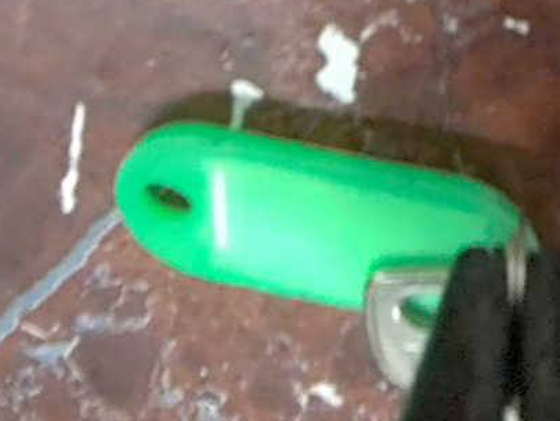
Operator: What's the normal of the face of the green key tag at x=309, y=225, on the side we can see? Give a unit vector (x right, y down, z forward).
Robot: [-0.34, 0.63, -0.70]
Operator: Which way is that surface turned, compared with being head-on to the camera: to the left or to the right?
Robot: To the left
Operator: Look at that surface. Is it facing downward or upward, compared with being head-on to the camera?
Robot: Downward
